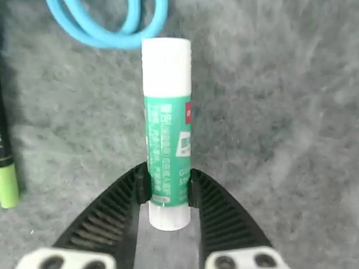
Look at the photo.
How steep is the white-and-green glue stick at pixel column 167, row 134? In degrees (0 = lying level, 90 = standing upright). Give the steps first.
Ends: upper column 166, row 37; lower column 168, row 230
Axis, lower to upper (right, down, forward): x=0.01, y=-0.94, z=-0.33
Up: x=-0.04, y=0.30, z=-0.95
Result: 2 deg
